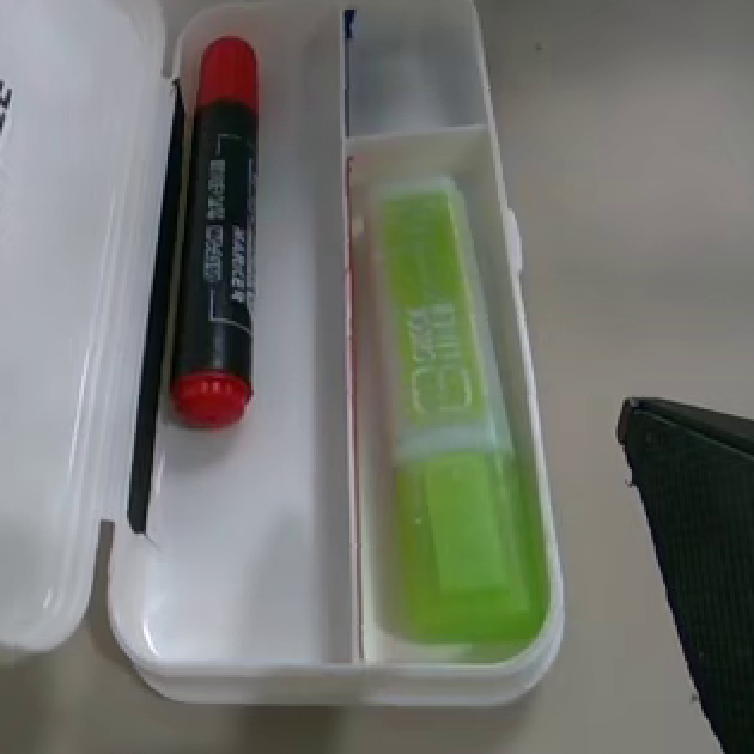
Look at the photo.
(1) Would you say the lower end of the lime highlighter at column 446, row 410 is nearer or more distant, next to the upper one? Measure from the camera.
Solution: Nearer.
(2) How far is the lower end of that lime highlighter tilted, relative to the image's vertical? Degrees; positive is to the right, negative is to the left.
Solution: 9
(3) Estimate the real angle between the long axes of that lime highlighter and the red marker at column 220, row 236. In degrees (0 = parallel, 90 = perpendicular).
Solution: 3°.
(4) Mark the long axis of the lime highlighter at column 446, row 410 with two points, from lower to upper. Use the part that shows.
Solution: column 483, row 646 and column 408, row 182
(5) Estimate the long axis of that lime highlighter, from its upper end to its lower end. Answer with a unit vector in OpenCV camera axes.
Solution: [0.09, 0.83, -0.55]
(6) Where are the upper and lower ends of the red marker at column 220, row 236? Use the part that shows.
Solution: column 229, row 37 and column 211, row 427
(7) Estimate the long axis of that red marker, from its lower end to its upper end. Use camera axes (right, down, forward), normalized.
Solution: [-0.05, -0.85, 0.53]
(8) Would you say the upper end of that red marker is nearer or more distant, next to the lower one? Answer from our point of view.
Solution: More distant.
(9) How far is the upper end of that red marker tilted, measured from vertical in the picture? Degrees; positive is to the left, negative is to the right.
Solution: -3
